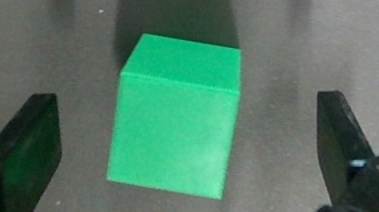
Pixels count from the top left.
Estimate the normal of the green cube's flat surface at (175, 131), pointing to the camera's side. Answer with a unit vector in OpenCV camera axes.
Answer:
[-0.08, 0.39, -0.92]
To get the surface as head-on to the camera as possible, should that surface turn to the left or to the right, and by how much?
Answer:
turn it right by 7 degrees
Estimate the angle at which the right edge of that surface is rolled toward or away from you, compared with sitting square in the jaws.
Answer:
toward by 1 degree
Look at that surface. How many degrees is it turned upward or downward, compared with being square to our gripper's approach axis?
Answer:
0 degrees
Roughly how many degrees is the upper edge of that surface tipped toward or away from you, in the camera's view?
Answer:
toward by 26 degrees
